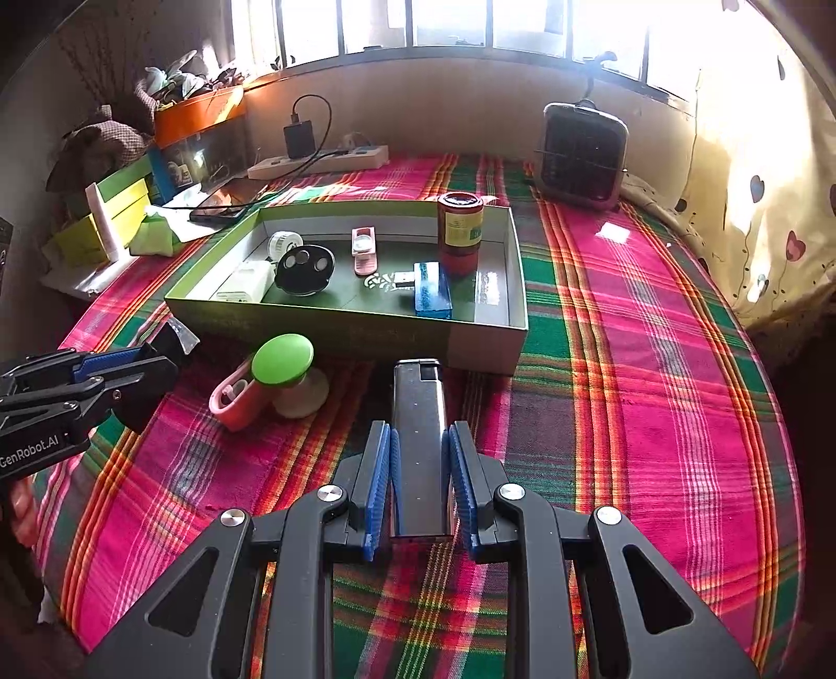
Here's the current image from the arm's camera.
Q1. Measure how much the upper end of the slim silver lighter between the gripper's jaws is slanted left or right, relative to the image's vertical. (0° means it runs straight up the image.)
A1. Left by 1°.

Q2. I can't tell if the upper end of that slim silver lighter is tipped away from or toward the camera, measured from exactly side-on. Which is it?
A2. Away.

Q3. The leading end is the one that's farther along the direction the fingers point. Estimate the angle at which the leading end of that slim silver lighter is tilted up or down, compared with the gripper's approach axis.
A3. Up by 36°.

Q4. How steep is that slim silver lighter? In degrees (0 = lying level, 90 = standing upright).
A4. 3°.

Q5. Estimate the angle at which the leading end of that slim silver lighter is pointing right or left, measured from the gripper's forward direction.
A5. Left by 1°.

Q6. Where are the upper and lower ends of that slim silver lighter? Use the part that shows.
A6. (x=417, y=359) and (x=420, y=538)

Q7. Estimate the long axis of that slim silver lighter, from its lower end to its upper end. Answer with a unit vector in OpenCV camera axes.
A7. [-0.01, -0.76, 0.65]

